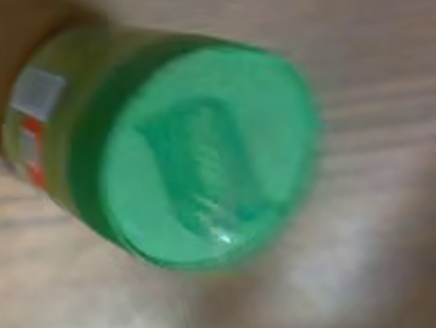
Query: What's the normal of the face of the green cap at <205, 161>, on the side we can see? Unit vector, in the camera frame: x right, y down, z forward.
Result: x=0.55, y=0.23, z=-0.80
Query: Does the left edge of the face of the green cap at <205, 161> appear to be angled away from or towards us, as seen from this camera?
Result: Towards us.
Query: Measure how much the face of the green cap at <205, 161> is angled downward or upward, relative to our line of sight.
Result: 16° downward.
